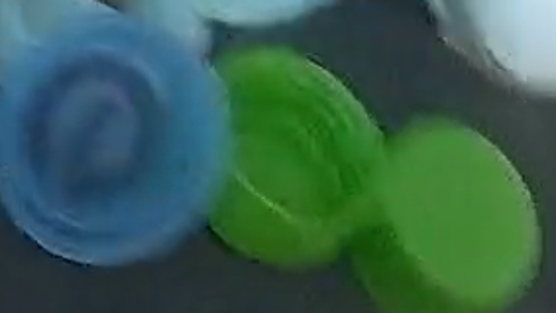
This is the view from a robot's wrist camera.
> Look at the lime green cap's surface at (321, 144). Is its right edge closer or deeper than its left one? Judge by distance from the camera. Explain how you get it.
Normal (right, down, forward): [0.29, -0.40, -0.87]
Result: deeper
